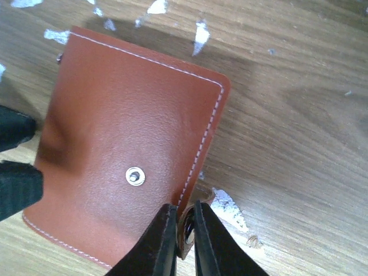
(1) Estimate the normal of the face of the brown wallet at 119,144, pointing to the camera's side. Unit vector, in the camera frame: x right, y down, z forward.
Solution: x=-0.22, y=0.14, z=-0.97
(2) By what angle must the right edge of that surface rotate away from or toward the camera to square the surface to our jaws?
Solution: Turn it away from the camera by 12 deg
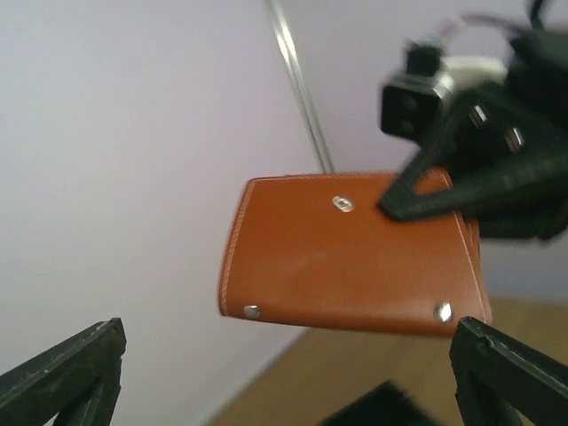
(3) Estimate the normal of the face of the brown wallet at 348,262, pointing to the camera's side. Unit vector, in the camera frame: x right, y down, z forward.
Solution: x=-0.18, y=-0.59, z=-0.79
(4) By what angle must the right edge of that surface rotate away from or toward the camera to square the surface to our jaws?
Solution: Turn it away from the camera by 10 deg
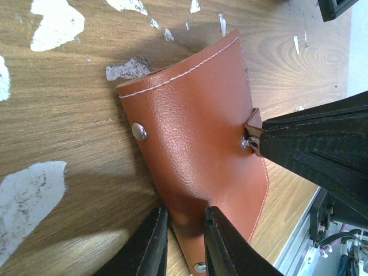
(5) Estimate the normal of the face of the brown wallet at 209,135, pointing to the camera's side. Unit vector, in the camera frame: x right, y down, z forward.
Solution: x=0.75, y=0.10, z=-0.65
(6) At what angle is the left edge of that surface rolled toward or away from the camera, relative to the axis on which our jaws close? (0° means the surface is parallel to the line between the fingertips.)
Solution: Toward by 49 deg
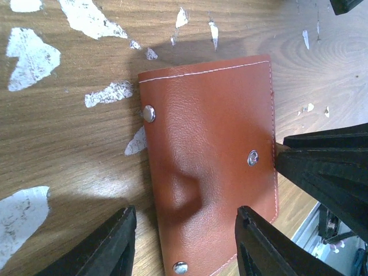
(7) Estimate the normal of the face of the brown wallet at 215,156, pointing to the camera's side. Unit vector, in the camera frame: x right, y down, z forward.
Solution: x=0.60, y=0.14, z=-0.79
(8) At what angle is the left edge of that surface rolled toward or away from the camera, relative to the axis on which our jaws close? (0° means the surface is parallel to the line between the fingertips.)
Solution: Toward by 37 deg
